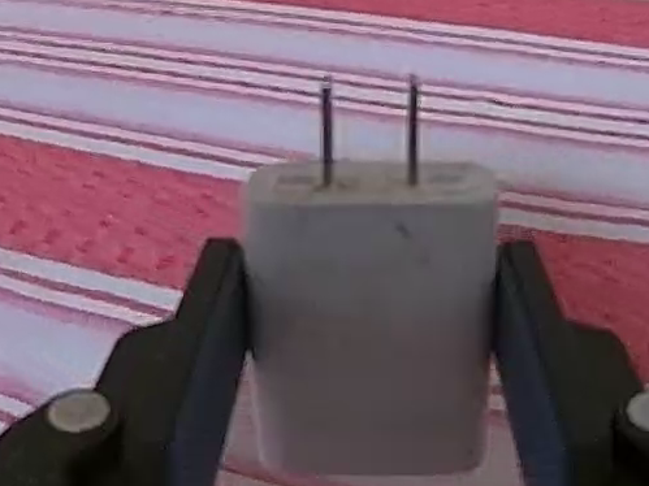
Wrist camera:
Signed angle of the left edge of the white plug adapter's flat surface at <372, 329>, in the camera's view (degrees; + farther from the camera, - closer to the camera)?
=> 2
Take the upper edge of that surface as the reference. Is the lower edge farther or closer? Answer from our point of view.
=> farther
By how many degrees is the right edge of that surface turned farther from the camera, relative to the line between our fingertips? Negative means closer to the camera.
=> -2
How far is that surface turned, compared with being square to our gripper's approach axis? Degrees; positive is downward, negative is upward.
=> -2
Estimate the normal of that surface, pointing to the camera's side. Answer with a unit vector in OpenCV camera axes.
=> x=-0.08, y=0.45, z=-0.89
